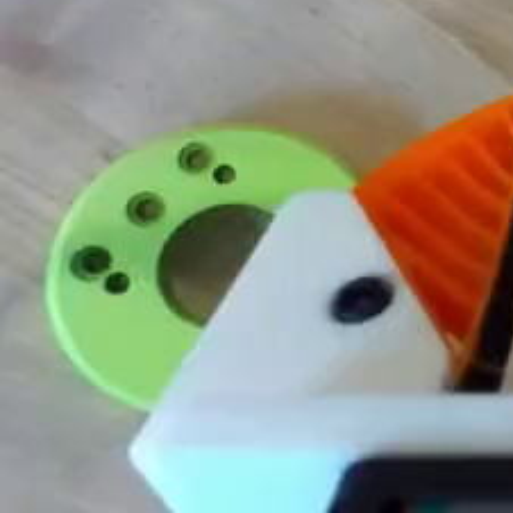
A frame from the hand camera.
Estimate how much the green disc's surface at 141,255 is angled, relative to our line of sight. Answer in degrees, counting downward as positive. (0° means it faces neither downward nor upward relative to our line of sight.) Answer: -3
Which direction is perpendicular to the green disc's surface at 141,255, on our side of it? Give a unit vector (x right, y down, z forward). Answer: (0.01, -0.04, -1.00)
